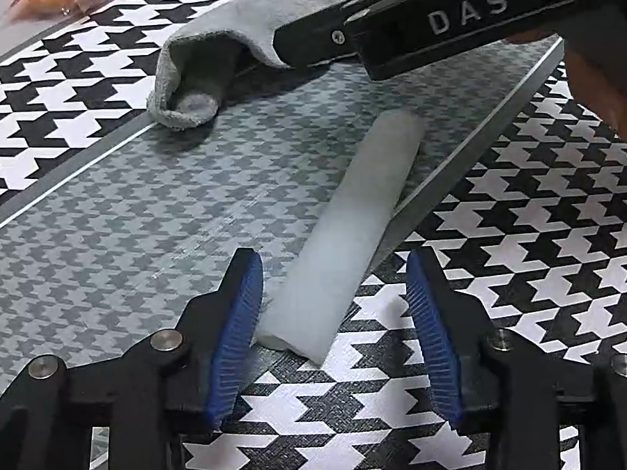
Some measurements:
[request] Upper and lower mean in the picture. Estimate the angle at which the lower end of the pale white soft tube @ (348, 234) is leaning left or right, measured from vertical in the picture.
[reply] Left by 27°.
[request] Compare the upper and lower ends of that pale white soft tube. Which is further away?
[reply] Upper.
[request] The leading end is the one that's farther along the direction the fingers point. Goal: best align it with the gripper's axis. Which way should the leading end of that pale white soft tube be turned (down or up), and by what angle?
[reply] Turn it down by 33°.
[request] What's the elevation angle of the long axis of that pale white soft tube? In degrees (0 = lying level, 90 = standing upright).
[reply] 2°.
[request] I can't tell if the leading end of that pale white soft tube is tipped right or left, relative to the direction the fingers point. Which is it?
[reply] Right.
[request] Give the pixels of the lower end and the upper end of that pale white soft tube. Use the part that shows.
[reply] (284, 355) and (408, 111)
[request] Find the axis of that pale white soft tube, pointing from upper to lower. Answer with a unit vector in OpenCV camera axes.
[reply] x=-0.44, y=0.79, z=-0.44
